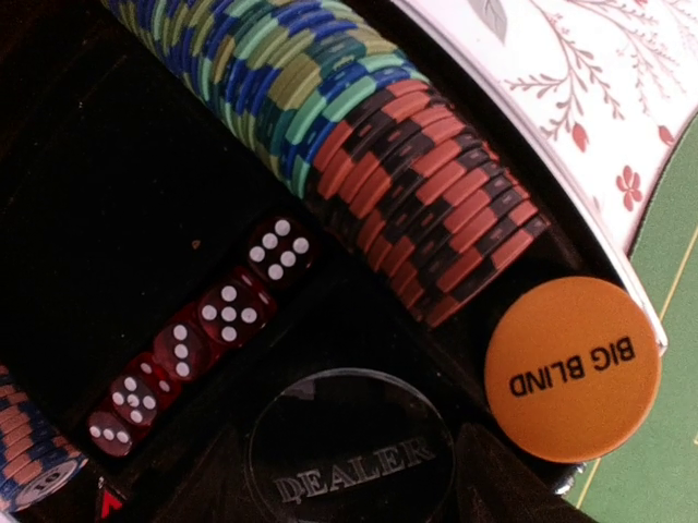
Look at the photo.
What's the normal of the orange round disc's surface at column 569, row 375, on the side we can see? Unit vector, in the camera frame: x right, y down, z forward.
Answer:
x=-0.63, y=-0.25, z=-0.73
